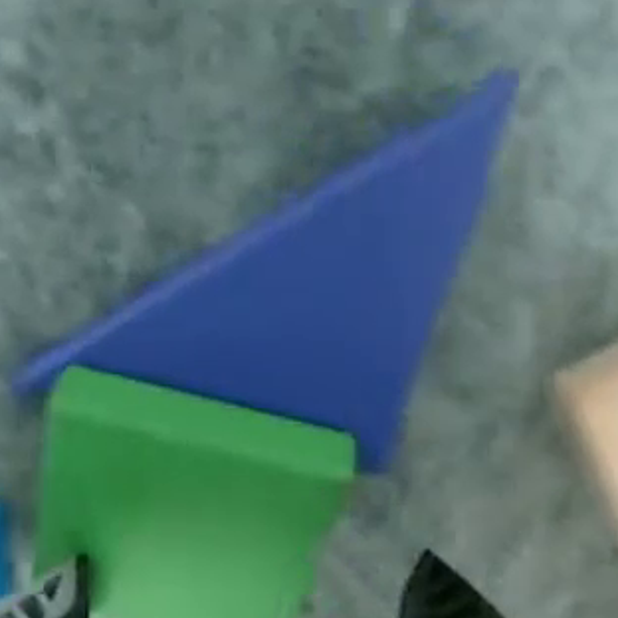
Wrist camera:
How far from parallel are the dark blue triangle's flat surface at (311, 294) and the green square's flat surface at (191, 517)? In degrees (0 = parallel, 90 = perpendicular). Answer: 5°
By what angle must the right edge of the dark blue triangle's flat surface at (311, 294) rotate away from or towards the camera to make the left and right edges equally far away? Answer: turn it towards the camera by 3°
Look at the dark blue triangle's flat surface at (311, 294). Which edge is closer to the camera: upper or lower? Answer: the upper edge
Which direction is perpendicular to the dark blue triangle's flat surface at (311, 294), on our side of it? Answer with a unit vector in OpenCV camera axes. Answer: [0.04, 0.28, -0.96]
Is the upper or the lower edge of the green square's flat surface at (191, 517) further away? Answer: the lower edge
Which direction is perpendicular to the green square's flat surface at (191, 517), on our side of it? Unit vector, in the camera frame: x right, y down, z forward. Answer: [0.00, 0.34, -0.94]
